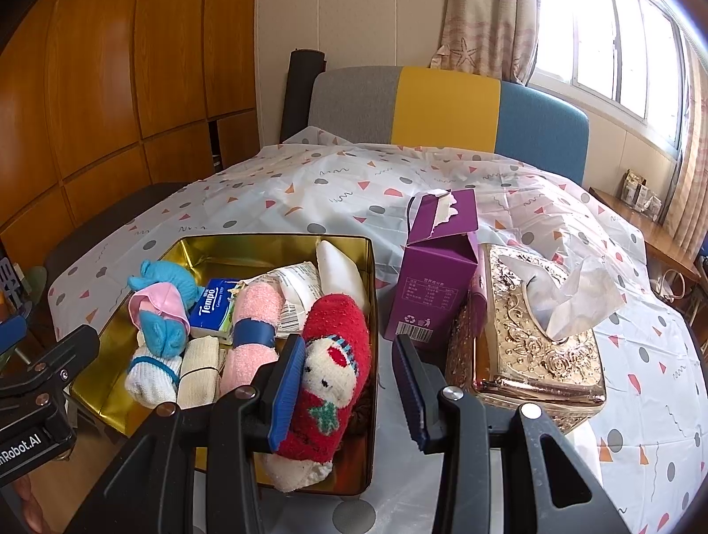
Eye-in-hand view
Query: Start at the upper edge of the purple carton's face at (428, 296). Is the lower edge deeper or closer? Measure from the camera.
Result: Deeper
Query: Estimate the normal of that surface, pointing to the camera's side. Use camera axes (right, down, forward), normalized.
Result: x=-0.29, y=0.57, z=-0.77
